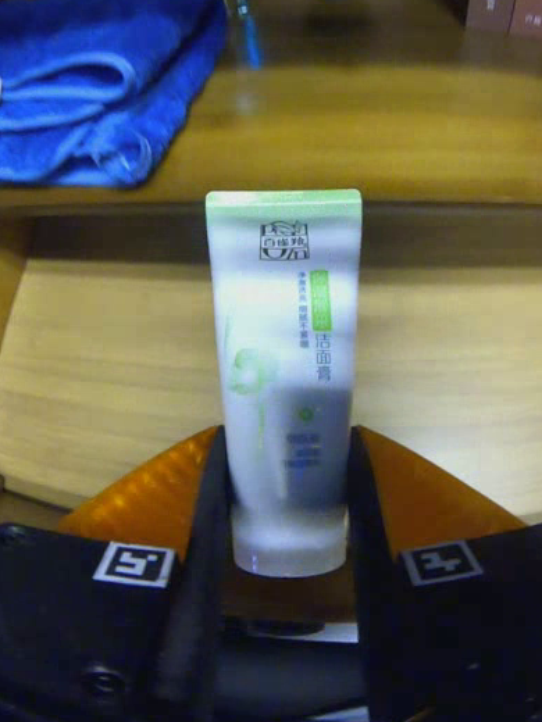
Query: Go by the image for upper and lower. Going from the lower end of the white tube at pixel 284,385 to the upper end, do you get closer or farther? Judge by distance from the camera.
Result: closer
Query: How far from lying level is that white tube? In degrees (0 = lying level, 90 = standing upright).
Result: 24 deg
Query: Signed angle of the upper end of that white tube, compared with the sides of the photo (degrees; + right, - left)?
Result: -1
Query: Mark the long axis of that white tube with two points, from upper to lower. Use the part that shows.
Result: 283,191 and 287,576
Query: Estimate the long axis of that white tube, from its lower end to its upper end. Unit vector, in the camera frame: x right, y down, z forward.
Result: x=-0.01, y=-0.97, z=-0.24
